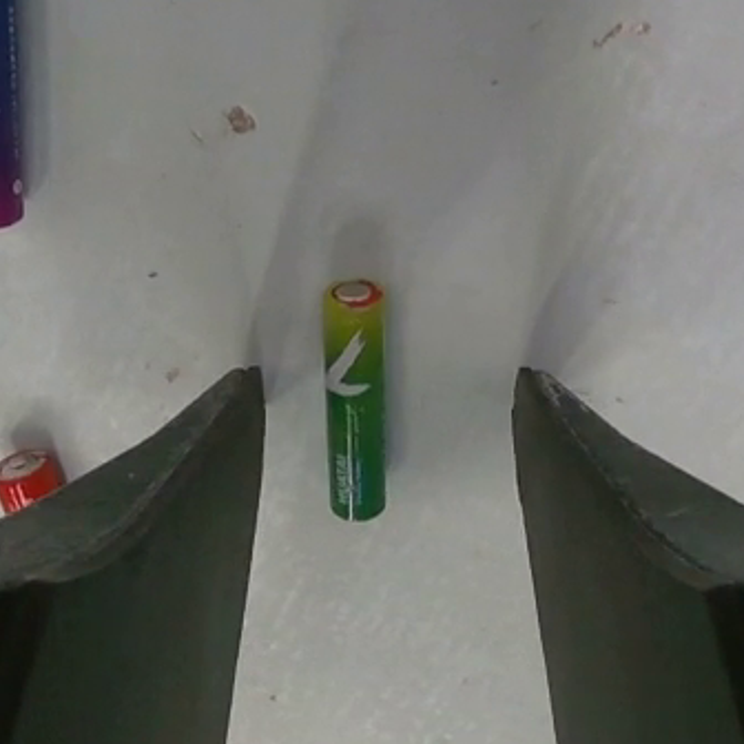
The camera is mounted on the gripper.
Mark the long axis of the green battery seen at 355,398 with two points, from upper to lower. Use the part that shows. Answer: 354,280 and 356,519
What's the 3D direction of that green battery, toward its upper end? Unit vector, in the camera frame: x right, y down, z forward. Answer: x=0.00, y=-0.86, z=-0.50
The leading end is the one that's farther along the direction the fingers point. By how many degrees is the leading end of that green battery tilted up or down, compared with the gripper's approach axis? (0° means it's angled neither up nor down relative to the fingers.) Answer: 64° up.
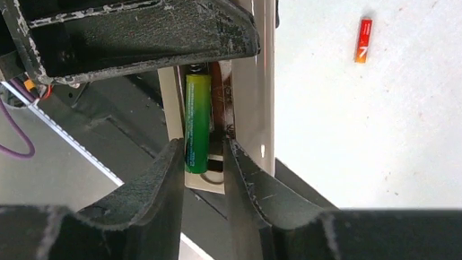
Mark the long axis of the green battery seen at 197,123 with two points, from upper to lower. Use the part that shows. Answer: 199,74 and 195,173
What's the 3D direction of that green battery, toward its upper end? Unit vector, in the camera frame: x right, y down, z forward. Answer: x=0.06, y=-0.94, z=-0.33
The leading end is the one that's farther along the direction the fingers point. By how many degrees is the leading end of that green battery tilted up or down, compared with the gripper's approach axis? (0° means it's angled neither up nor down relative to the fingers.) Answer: 54° up.
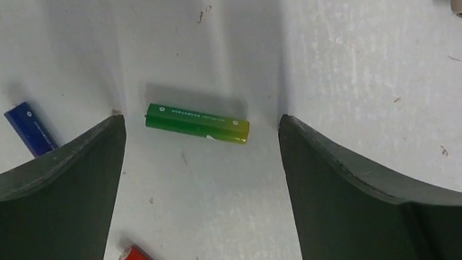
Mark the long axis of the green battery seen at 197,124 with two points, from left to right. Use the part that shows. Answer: 146,114 and 248,134
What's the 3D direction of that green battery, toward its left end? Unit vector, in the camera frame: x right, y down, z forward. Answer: x=-0.98, y=-0.19, z=-0.05
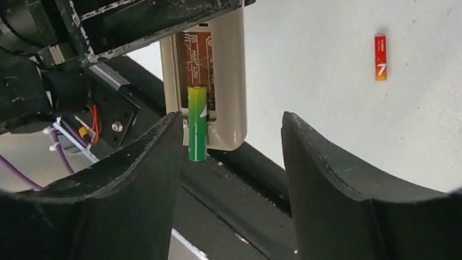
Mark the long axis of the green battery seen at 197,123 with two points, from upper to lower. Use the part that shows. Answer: 197,86 and 197,161
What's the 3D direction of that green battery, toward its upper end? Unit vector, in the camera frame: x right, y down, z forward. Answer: x=0.00, y=-0.97, z=-0.24
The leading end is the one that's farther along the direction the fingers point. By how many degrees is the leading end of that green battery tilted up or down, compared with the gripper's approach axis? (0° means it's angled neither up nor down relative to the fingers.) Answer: 45° up.
